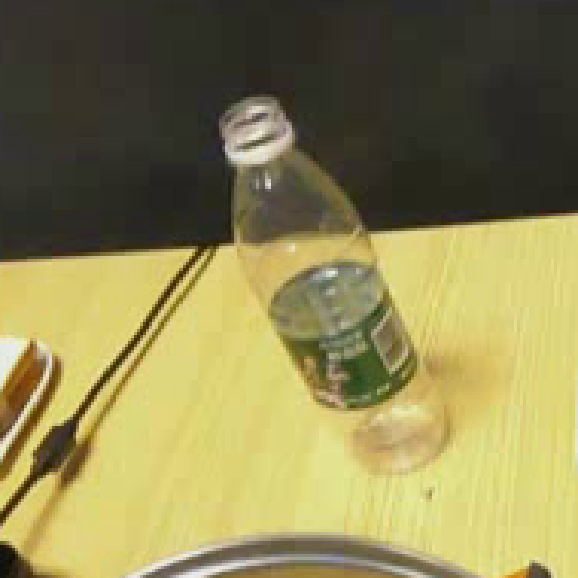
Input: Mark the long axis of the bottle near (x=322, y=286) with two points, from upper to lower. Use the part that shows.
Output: (x=238, y=102) and (x=421, y=464)
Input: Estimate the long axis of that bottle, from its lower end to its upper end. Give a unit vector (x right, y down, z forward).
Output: x=-0.39, y=-0.83, z=-0.41
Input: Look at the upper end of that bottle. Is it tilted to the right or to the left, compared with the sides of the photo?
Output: Left
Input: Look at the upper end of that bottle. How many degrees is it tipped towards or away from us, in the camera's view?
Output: 26° towards
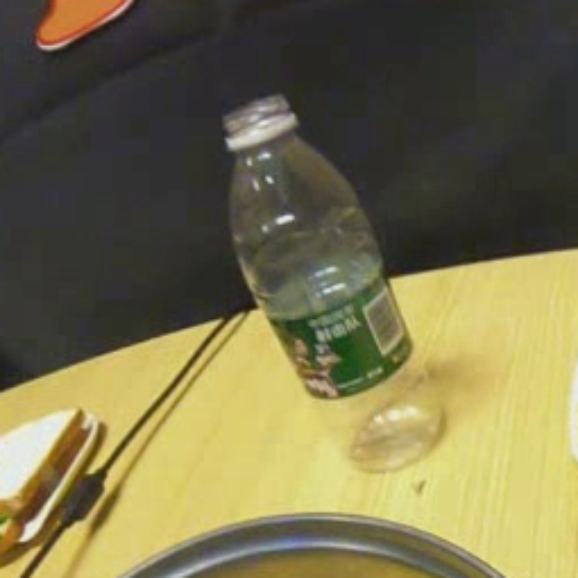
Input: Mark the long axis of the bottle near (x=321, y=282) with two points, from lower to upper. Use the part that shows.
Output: (x=407, y=463) and (x=253, y=101)
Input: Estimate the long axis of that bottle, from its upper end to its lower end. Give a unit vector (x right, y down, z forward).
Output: x=0.40, y=0.89, z=0.23
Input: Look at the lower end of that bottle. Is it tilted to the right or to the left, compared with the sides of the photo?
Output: Right
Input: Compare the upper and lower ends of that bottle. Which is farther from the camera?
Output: Lower
